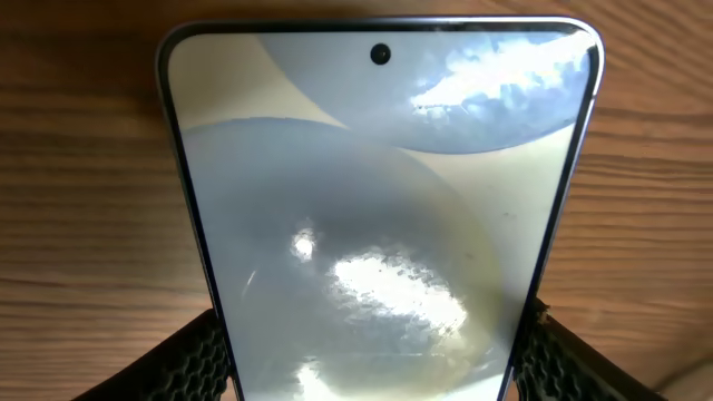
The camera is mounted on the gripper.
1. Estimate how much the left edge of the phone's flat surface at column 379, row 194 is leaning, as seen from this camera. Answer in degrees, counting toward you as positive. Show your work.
Normal (right, down, forward): [0.00, 0.44, -0.90]
Result: 3
